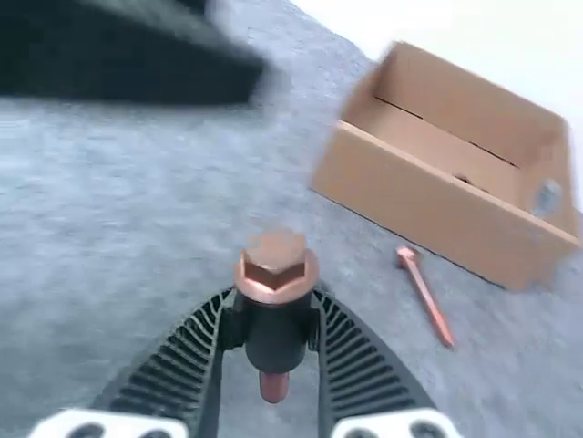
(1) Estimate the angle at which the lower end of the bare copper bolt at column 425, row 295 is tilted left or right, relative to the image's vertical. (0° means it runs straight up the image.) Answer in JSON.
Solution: {"direction": "right", "degrees": 26}
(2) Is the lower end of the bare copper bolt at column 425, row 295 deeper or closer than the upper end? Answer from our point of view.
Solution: Closer.
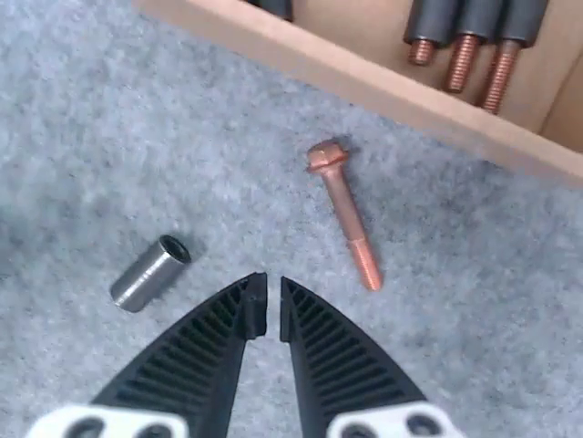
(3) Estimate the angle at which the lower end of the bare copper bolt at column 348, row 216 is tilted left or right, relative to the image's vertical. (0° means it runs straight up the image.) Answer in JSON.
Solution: {"direction": "right", "degrees": 21}
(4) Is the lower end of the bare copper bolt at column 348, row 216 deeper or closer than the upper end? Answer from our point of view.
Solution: Deeper.
